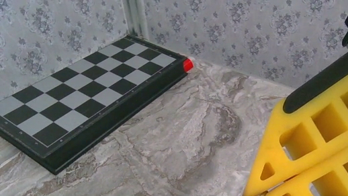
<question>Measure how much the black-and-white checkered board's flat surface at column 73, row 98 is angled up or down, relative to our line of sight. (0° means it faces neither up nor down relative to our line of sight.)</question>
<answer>Up by 54°.</answer>
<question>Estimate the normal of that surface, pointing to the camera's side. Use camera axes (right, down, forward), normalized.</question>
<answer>(-0.06, -0.79, -0.61)</answer>
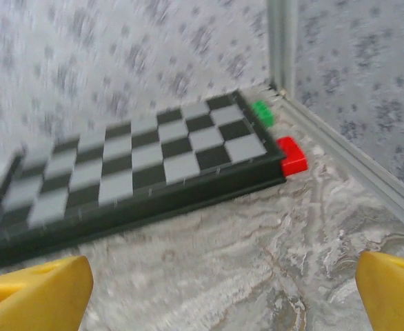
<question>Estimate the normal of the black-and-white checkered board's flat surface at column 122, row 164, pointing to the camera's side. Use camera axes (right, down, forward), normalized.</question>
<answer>(-0.20, -0.72, -0.66)</answer>
